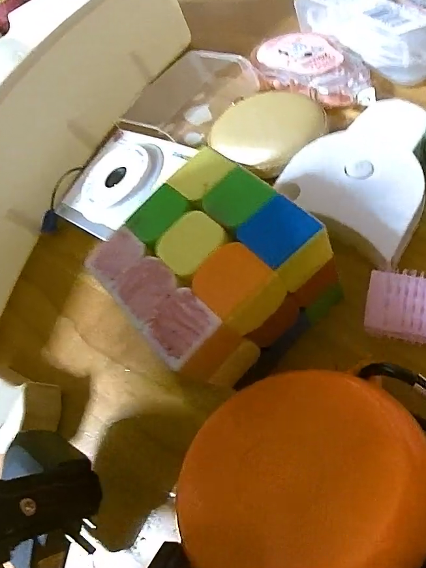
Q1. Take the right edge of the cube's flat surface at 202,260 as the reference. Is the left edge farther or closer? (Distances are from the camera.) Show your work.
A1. Normal (right, down, forward): x=-0.38, y=-0.34, z=-0.86
Result: Farther

